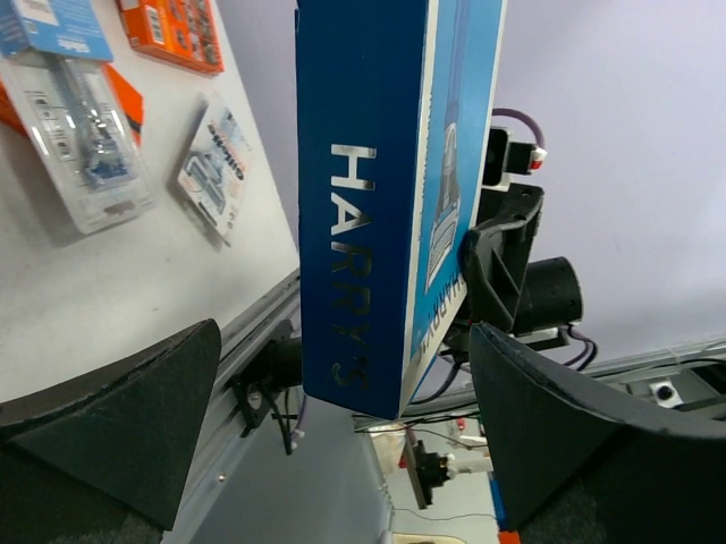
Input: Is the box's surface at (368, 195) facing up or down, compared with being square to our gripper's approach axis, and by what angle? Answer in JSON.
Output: {"direction": "up", "degrees": 29}
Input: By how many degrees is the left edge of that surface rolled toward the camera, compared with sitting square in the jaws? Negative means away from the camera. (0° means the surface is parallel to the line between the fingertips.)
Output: -18
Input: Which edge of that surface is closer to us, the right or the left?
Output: right
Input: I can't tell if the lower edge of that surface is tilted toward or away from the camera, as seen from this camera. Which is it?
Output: away
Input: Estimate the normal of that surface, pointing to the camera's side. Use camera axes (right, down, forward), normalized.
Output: x=-0.32, y=0.35, z=-0.88
